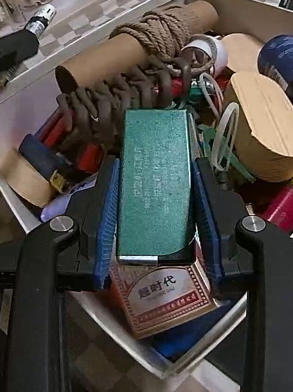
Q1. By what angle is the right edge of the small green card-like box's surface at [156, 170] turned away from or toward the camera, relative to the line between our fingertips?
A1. Away by 1 degree.

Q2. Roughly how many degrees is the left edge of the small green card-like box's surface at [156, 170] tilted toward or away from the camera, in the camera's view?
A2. Toward by 2 degrees.

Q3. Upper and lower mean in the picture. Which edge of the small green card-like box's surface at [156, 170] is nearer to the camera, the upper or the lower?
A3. Lower.

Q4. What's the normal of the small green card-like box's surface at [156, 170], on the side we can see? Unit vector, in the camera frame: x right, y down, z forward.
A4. x=0.00, y=-0.37, z=-0.93

